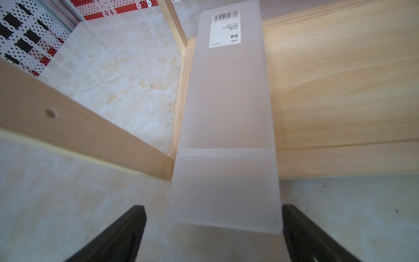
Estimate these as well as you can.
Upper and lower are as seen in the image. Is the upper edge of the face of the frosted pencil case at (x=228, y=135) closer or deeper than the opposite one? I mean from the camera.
deeper
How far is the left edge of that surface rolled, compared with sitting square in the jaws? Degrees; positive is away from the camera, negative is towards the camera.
13
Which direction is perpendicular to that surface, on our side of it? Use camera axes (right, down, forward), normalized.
[-0.24, -0.41, -0.88]
